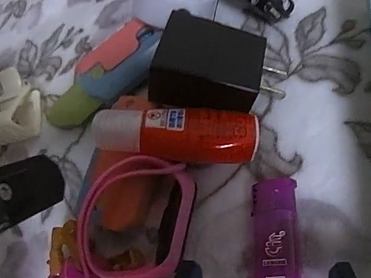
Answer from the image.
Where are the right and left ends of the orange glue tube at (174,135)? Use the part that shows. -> (259,142) and (90,129)
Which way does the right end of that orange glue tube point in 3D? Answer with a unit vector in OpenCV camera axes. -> [1.00, 0.08, -0.05]
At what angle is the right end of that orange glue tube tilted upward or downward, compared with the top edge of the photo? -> downward by 4 deg
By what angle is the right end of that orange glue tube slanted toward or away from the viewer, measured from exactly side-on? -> toward the viewer by 5 deg
